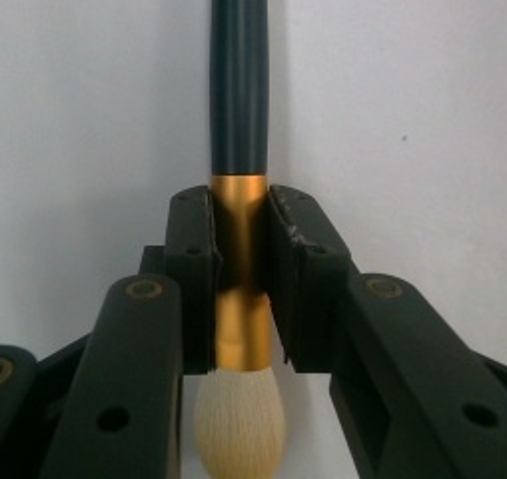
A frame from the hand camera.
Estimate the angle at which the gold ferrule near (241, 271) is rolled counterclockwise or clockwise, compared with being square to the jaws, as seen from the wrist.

Counterclockwise by 1 degree.

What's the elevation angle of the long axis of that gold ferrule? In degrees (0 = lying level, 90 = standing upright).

6 degrees.

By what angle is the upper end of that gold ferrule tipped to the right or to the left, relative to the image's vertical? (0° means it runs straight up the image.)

0 degrees.

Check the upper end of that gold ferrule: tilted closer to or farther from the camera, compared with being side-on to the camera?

Closer to the camera.

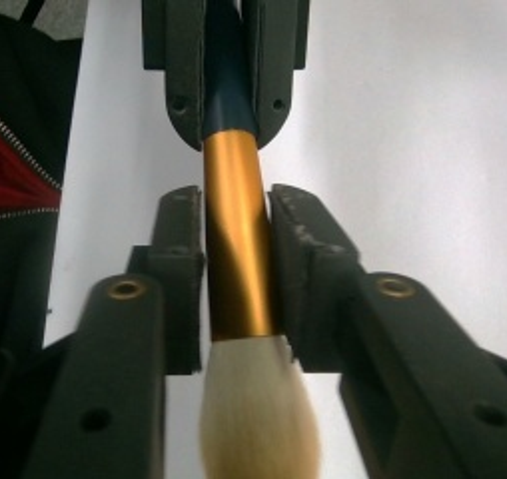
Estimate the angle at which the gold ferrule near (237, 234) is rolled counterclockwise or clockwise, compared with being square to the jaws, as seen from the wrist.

Counterclockwise by 3 degrees.

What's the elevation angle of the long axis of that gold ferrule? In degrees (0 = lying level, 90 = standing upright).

1 degree.

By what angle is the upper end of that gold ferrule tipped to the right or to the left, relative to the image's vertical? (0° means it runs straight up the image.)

To the left by 3 degrees.

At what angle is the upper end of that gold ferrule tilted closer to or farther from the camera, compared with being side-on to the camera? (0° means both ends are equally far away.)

Farther from the camera by 18 degrees.

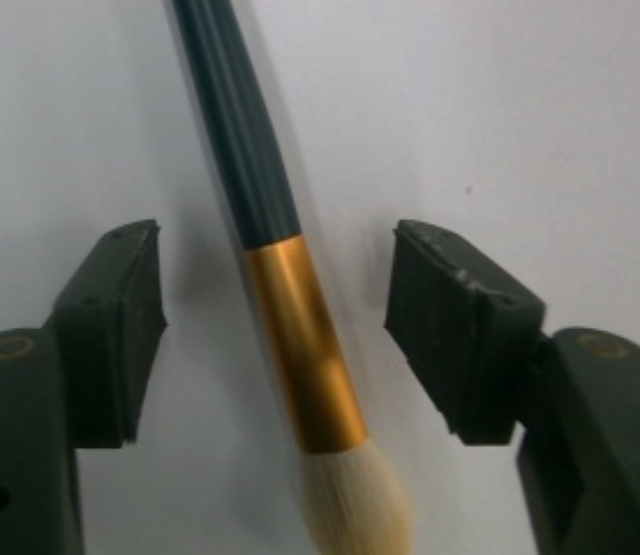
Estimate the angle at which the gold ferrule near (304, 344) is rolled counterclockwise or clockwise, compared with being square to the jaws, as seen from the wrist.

Counterclockwise by 17 degrees.

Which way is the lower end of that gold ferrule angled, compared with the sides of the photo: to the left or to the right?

To the right.

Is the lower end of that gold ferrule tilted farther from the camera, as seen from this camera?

Yes.

